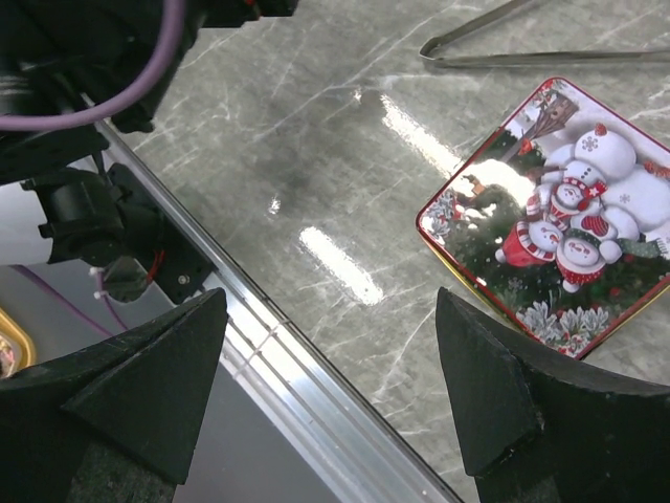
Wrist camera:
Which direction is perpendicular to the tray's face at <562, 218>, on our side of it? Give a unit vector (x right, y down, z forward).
(-0.38, -0.07, -0.92)
